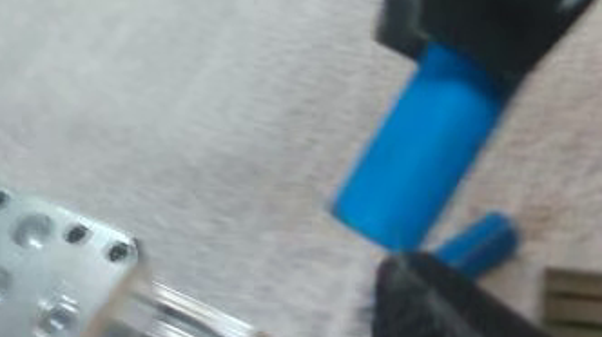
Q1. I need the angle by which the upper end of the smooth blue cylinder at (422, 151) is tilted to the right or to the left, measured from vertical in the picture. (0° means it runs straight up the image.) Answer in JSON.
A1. {"direction": "right", "degrees": 35}

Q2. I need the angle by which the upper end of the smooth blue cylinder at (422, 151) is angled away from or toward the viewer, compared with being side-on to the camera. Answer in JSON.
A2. {"direction": "toward", "degrees": 1}

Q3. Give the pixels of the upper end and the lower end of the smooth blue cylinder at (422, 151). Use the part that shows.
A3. (481, 66) and (364, 235)

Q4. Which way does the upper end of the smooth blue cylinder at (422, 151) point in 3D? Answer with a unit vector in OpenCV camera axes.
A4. x=0.56, y=-0.83, z=-0.08

